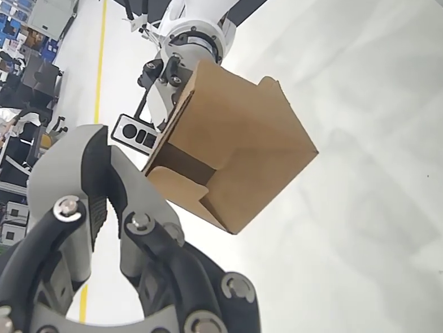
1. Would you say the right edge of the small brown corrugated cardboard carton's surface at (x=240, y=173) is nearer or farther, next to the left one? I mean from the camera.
Farther
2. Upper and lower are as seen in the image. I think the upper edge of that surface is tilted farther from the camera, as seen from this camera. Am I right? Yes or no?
No
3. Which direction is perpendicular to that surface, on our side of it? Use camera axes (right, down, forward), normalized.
[0.10, 0.42, -0.90]
